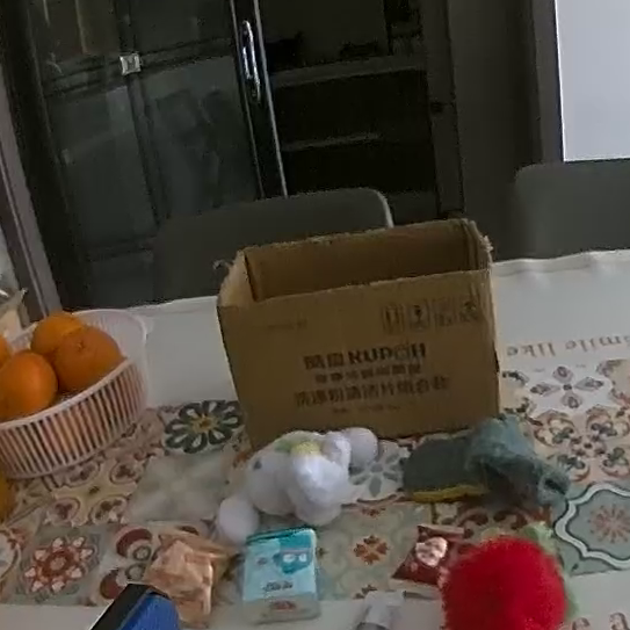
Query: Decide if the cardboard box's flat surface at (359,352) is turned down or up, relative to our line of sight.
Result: Down
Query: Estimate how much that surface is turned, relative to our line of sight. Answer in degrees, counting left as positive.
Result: 1
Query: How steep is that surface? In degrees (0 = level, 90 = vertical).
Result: 90°
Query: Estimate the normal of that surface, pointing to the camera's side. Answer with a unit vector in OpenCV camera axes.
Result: [-0.07, 0.43, -0.90]
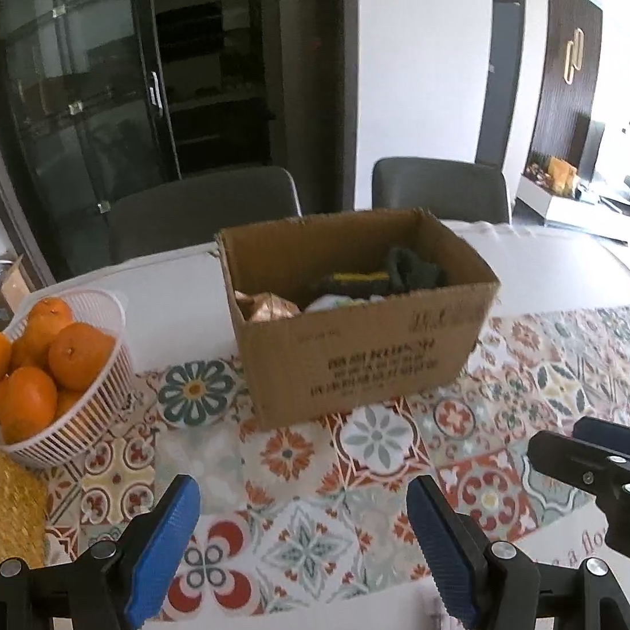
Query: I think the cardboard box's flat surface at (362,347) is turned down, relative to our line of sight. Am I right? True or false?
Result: True
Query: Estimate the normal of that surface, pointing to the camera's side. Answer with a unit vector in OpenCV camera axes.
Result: [0.27, 0.64, -0.72]
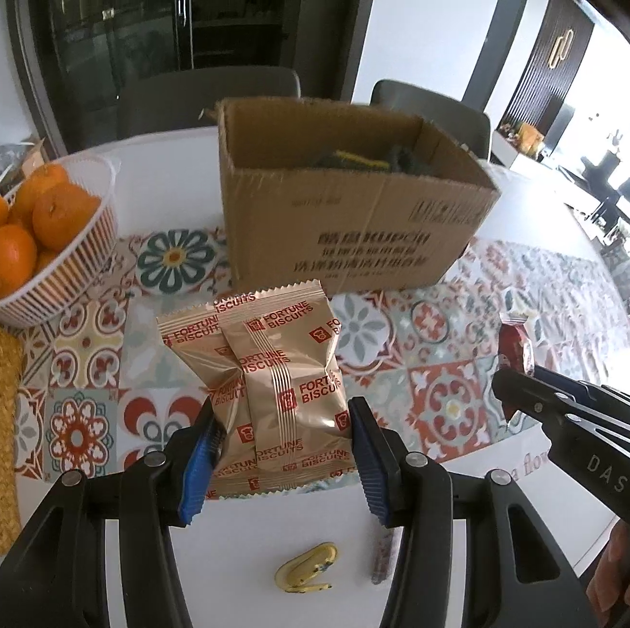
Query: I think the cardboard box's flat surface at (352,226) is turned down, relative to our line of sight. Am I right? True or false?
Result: True
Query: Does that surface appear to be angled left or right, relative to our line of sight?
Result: Right
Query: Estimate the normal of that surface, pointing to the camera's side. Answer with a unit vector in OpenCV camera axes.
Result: [0.21, 0.87, -0.45]
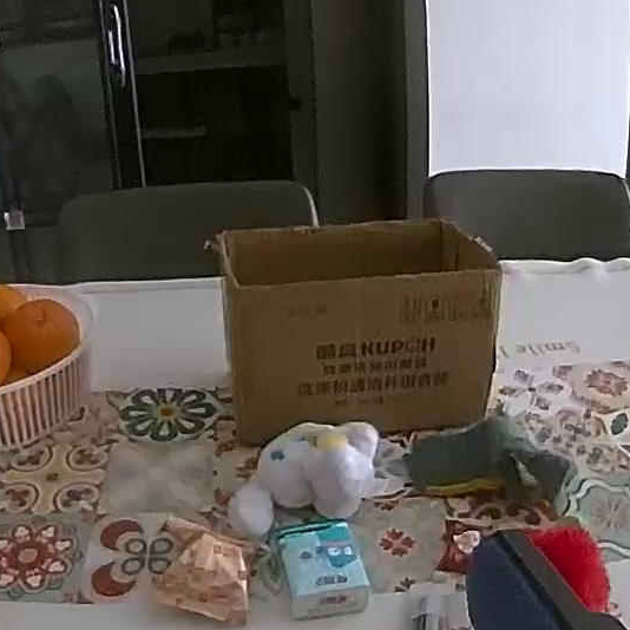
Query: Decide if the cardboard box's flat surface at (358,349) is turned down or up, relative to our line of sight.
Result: Down
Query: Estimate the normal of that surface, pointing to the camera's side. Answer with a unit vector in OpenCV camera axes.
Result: [0.17, 0.43, -0.89]
